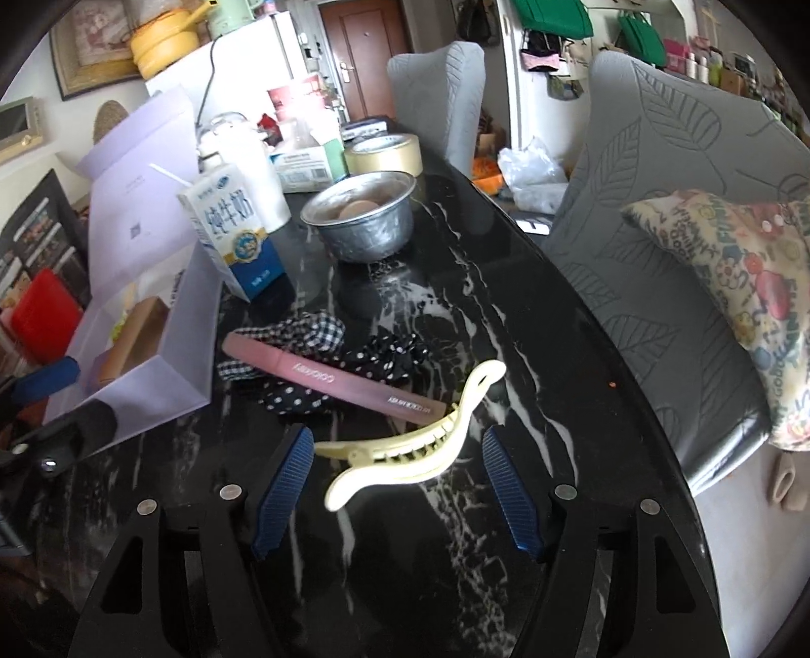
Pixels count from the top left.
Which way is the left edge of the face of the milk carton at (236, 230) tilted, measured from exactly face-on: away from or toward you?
Toward.
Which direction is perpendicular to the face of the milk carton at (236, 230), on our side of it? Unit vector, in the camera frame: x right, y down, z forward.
[0.79, 0.36, -0.50]
